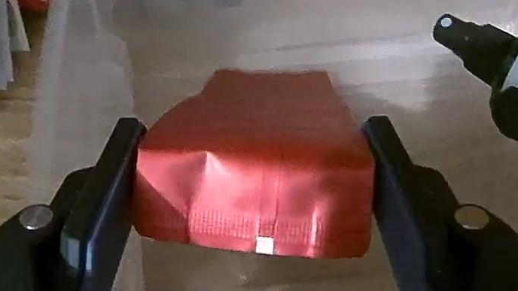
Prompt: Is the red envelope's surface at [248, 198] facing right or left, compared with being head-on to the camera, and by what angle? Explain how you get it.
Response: Normal (right, down, forward): (-0.05, 0.06, -1.00)
Result: Left by 4°.

